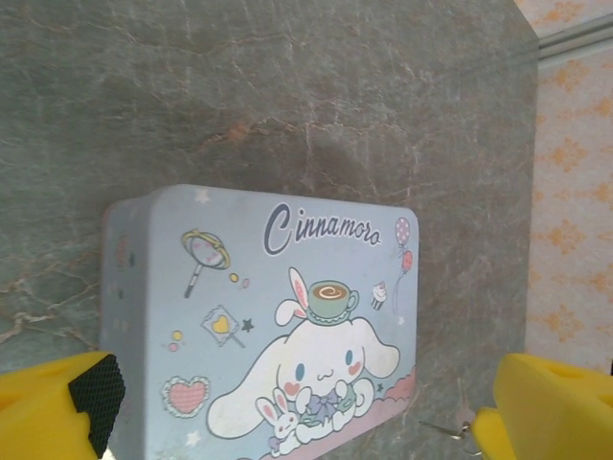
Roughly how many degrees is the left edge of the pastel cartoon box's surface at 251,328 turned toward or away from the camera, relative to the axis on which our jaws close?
43° toward
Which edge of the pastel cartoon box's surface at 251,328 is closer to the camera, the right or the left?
Left
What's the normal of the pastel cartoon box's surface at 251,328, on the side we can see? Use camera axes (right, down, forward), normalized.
[0.67, 0.01, -0.74]
